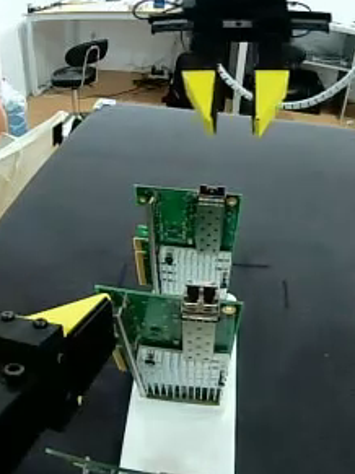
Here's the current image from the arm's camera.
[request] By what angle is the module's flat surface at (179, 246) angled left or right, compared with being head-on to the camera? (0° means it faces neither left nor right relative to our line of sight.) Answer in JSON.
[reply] {"direction": "left", "degrees": 14}
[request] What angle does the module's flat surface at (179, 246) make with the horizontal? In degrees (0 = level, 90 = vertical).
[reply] 85 deg
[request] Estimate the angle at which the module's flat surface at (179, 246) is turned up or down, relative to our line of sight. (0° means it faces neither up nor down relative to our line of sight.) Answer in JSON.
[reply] {"direction": "down", "degrees": 41}
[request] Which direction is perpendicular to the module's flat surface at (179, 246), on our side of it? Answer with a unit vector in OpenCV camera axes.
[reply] (-0.19, 0.63, -0.75)
